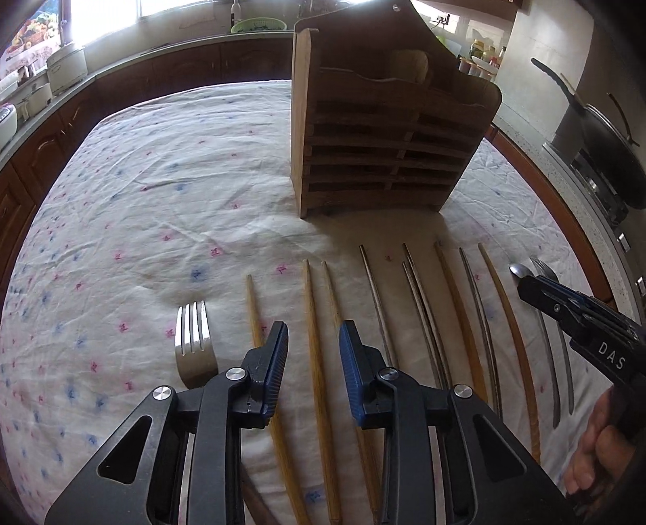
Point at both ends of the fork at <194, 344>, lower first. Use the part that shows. <199, 388> and <191, 300>
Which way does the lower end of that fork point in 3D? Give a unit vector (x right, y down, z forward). [0.37, 0.66, -0.65]
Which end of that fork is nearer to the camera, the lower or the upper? the lower end
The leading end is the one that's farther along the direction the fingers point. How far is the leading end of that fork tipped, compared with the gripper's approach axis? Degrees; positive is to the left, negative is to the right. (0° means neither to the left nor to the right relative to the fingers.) 22
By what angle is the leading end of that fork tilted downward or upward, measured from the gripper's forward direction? upward by 29 degrees
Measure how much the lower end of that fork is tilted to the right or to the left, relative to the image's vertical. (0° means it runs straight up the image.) to the right by 5 degrees
